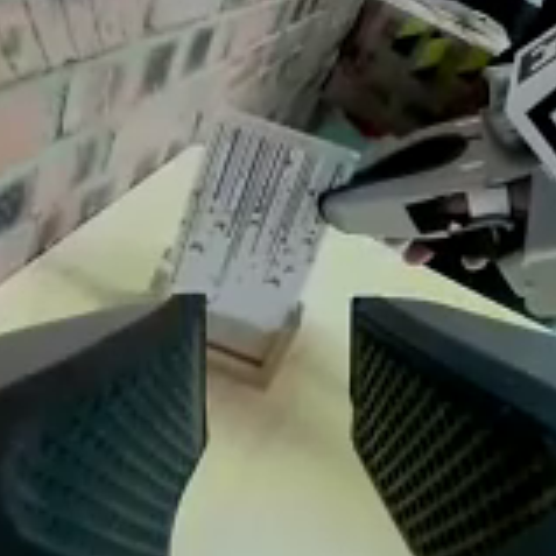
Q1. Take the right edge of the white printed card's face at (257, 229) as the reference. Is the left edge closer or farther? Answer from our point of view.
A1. Farther

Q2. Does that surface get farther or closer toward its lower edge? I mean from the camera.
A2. Farther

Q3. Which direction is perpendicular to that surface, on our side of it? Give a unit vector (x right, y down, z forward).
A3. [-0.10, 0.53, -0.84]

